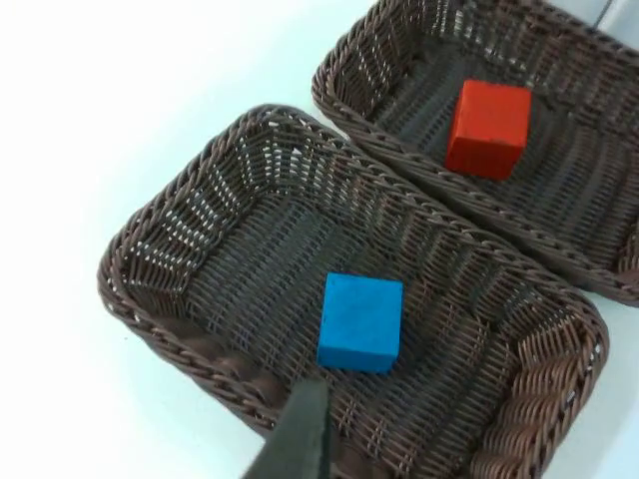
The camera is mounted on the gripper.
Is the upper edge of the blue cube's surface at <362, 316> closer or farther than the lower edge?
Farther.
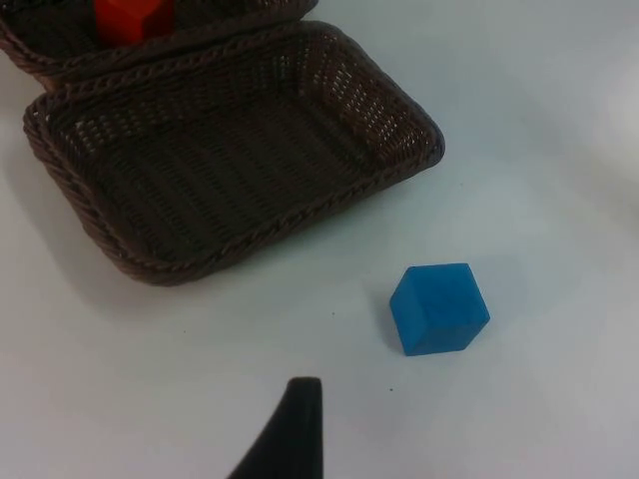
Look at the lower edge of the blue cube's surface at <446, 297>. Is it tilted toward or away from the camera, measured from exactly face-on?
Toward the camera.
